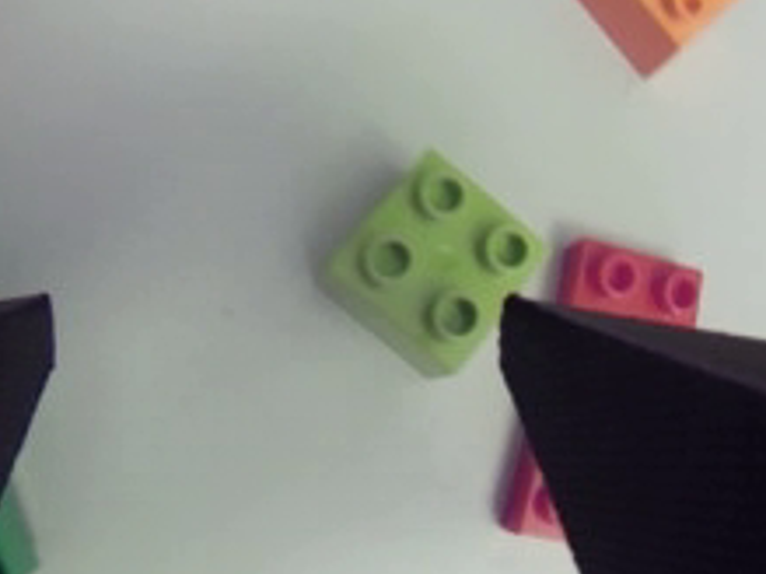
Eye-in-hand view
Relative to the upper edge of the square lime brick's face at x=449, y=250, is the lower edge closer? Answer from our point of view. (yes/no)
yes
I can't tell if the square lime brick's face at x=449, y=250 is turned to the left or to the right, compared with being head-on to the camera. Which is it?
right
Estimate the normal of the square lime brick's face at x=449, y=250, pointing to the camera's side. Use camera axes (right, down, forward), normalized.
[0.17, -0.14, -0.98]
